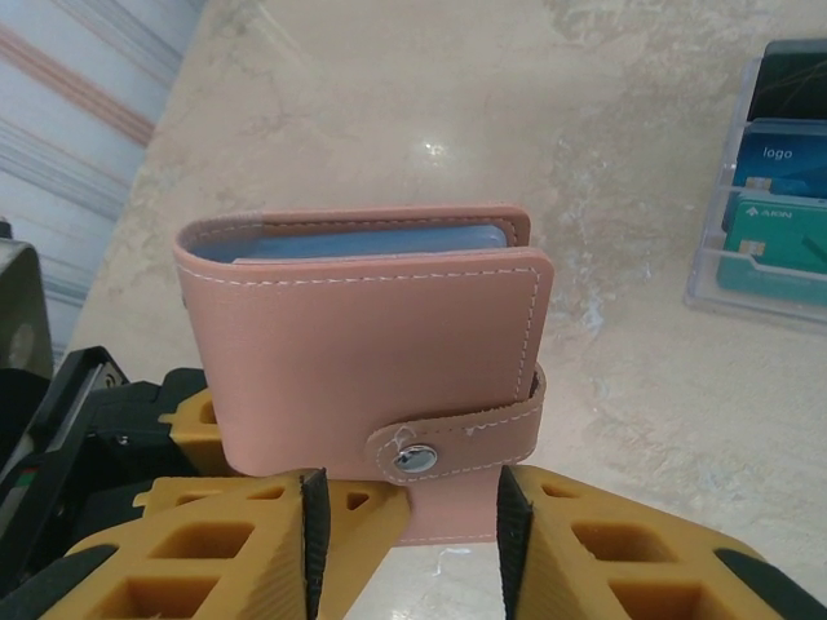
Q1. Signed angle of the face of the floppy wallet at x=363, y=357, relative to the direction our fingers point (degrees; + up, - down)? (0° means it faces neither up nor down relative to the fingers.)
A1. -9

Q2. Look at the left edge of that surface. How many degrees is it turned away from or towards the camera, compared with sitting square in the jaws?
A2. Towards by 3 degrees.

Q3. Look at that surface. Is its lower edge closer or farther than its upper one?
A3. Farther.

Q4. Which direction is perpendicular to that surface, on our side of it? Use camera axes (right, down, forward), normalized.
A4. (0.04, 0.59, -0.81)

